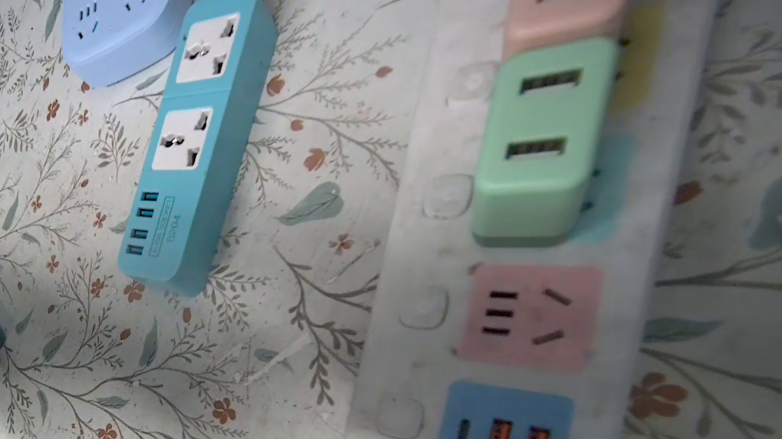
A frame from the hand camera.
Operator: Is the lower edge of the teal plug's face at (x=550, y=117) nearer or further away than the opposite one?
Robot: nearer
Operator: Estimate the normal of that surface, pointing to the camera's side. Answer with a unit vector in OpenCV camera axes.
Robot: [-0.15, -0.39, -0.91]
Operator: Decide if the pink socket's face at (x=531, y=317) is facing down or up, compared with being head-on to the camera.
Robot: up
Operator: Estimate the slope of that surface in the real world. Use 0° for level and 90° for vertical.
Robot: 1°
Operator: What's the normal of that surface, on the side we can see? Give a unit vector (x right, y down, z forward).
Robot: [-0.18, -0.40, -0.90]
